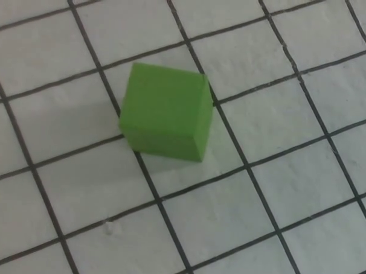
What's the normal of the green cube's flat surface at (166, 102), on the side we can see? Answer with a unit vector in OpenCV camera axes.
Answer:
x=-0.12, y=-0.37, z=-0.92
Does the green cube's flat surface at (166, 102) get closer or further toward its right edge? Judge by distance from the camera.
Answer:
closer
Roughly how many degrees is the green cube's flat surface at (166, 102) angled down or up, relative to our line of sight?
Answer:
up by 25 degrees
